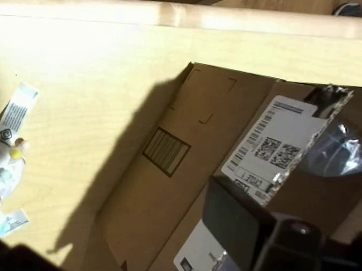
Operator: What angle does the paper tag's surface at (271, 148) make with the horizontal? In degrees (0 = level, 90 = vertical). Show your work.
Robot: Normal (right, down, forward): x=-0.77, y=-0.49, z=-0.41
Up: x=0.49, y=0.31, z=-0.81
Result: 79 degrees.
